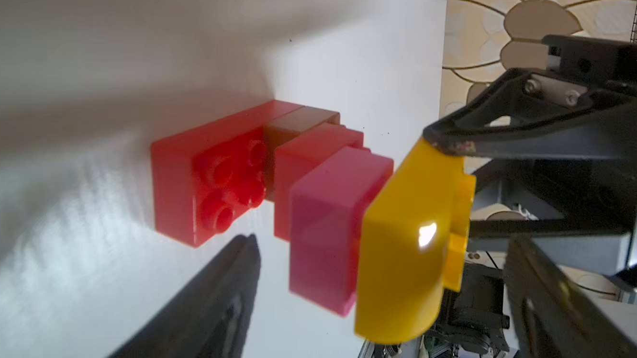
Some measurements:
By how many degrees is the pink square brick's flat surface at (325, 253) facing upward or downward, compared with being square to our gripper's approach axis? Upward by 21°.
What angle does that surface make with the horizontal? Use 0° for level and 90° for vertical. 89°.
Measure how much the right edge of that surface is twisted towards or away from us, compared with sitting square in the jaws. Towards us by 21°.
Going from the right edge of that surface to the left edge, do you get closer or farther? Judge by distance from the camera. Farther.
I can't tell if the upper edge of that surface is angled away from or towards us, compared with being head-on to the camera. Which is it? Towards us.
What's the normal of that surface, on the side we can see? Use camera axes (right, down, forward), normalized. (-0.53, 0.36, -0.77)
